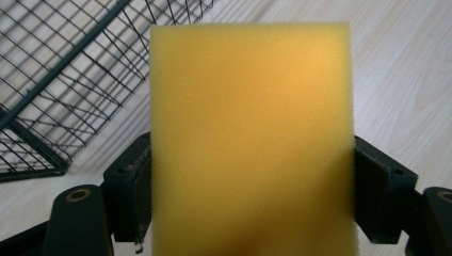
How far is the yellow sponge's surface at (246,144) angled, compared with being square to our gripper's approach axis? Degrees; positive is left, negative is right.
0

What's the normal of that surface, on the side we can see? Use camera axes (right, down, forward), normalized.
[0.00, 0.01, -1.00]

